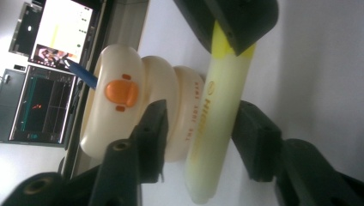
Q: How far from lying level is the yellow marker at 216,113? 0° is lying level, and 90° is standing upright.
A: 8°.
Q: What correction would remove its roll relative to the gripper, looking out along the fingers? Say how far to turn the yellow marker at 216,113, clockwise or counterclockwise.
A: Turn it CCW by 11°.
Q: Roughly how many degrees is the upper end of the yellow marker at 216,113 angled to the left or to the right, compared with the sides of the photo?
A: Right by 13°.
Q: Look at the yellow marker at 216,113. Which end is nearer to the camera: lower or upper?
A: Upper.
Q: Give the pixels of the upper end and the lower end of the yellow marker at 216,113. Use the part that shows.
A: 236,25 and 196,203
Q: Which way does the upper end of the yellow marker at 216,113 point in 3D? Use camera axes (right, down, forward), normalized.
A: (0.18, -0.97, -0.19)
